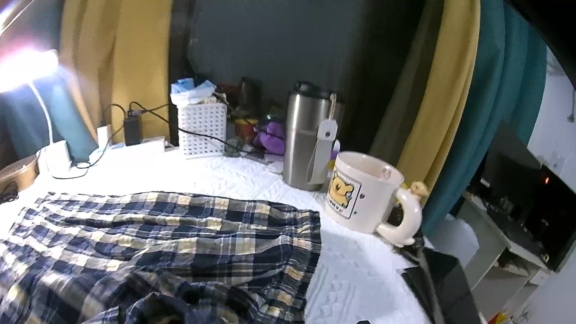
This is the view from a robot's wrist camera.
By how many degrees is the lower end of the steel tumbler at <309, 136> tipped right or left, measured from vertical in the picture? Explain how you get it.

Ends: lower <303, 190>; upper <313, 82>
Result: Left by 5°.

